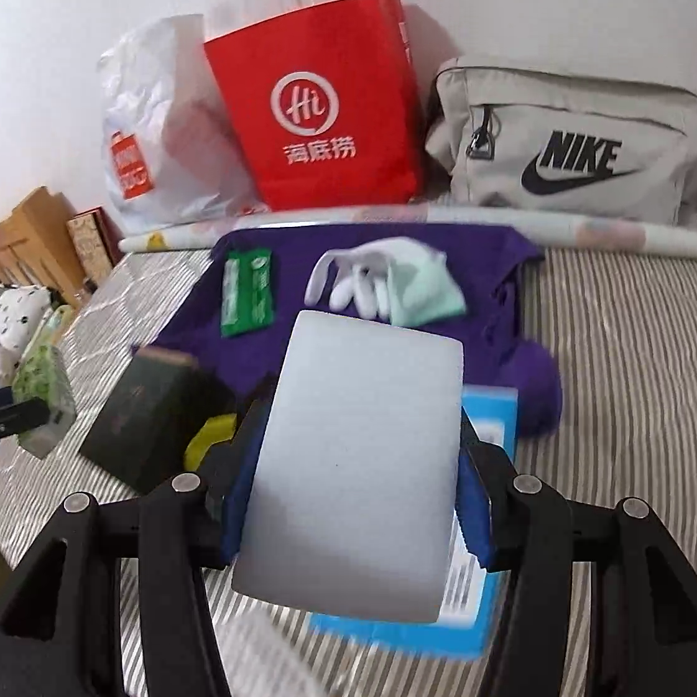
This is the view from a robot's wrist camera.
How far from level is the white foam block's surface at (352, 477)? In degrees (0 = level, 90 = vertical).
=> 19°
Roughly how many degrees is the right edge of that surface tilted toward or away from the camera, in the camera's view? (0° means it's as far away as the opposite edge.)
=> away by 3°
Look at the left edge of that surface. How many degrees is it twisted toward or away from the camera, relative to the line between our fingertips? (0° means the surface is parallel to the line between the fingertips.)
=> toward by 4°
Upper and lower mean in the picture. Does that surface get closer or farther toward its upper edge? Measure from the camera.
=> farther
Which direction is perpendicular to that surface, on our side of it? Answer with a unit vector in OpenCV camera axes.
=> x=0.05, y=-0.46, z=-0.88
